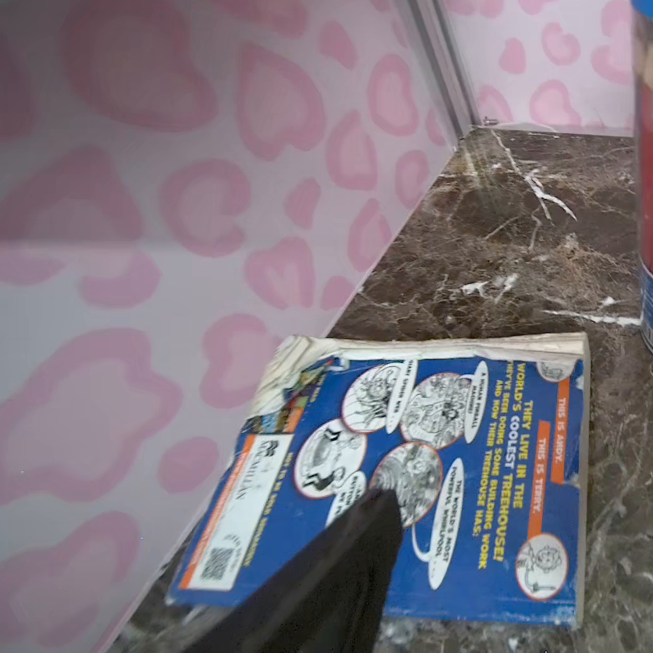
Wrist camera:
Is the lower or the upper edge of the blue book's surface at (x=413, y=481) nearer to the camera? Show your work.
Normal (right, down, forward): x=-0.54, y=-0.51, z=-0.67
Result: Lower.
